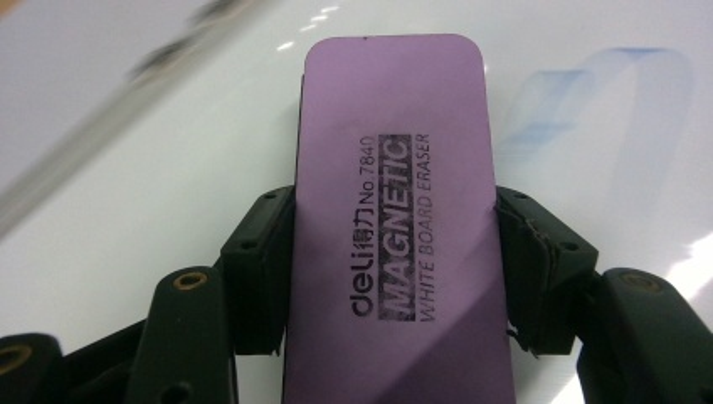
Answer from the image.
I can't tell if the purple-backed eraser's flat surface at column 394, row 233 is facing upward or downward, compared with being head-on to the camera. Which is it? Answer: Upward
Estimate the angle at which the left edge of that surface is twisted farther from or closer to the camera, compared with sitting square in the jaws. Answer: Farther from the camera by 3°
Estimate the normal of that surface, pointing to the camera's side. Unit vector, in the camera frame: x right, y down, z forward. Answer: [-0.05, -0.27, -0.96]
